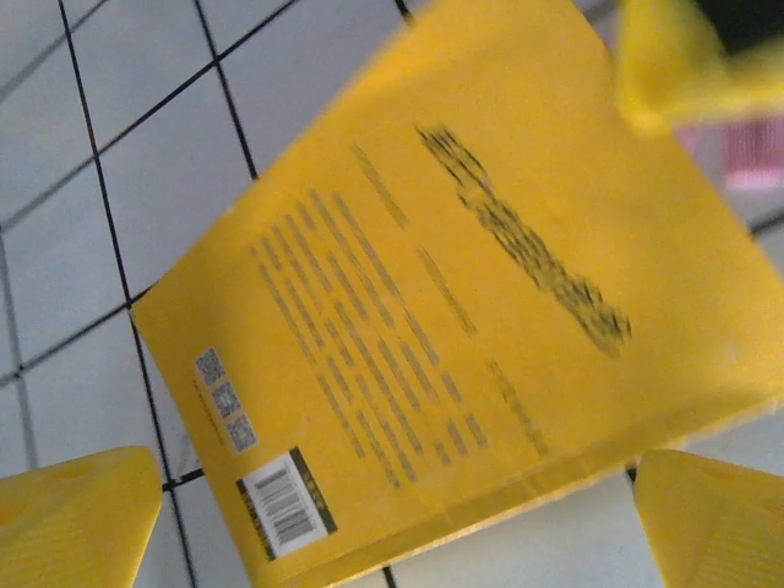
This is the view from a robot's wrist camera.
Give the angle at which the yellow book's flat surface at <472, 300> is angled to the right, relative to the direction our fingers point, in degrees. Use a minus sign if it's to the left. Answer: -28
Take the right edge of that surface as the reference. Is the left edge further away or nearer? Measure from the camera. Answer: further away
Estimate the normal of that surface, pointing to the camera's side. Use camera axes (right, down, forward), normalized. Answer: (-0.46, 0.13, -0.88)
